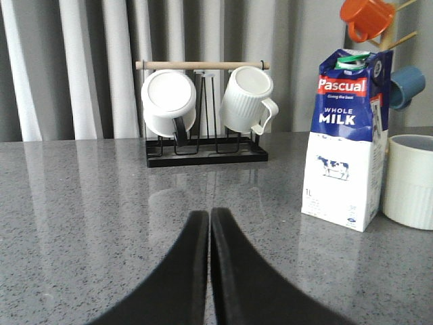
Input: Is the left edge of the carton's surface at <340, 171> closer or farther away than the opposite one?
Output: farther away
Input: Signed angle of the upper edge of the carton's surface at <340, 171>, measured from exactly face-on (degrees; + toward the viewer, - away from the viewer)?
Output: 20
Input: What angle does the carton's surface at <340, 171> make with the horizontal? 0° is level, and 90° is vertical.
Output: 88°
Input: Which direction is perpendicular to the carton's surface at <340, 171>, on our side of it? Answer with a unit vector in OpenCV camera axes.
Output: [-0.53, 0.31, -0.79]
